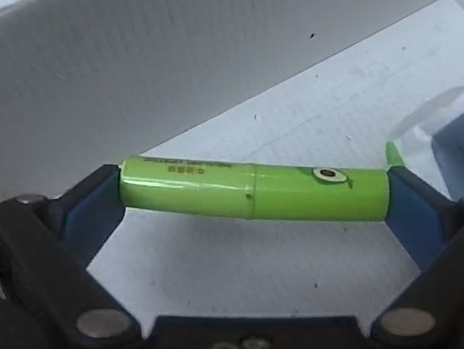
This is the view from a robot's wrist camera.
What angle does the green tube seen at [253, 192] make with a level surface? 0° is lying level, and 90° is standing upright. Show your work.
Ends: left [120, 180]; right [387, 197]
Axis, right to left (right, down, forward): x=-1.00, y=-0.07, z=0.06
Up: x=-0.04, y=-0.31, z=-0.95
Result: 0 deg
